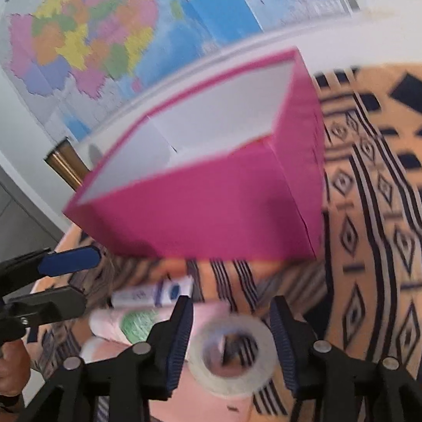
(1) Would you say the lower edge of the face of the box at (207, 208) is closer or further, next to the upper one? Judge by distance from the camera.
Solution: Further
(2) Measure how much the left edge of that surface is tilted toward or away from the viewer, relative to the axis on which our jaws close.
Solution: 16 degrees away from the viewer
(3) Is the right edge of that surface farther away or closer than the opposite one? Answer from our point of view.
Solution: Closer
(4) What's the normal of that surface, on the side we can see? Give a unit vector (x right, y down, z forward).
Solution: x=-0.33, y=0.76, z=-0.57
